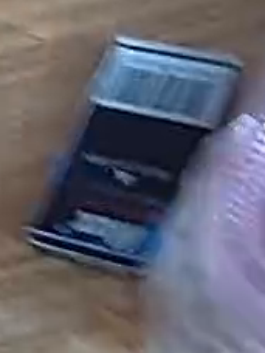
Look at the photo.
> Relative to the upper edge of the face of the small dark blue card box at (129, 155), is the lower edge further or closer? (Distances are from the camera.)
closer
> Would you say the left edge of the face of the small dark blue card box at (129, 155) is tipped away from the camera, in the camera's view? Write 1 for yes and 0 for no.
1
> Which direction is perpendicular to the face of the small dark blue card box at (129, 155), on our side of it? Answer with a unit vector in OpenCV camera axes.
x=-0.17, y=-0.55, z=-0.82
